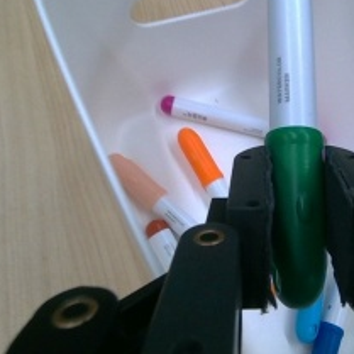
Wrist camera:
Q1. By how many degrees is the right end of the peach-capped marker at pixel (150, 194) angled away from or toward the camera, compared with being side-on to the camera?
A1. 4° toward

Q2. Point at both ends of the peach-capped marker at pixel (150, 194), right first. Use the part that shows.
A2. (189, 231) and (109, 155)

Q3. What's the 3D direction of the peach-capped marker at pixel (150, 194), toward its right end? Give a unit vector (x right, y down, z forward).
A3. [0.71, 0.70, -0.05]

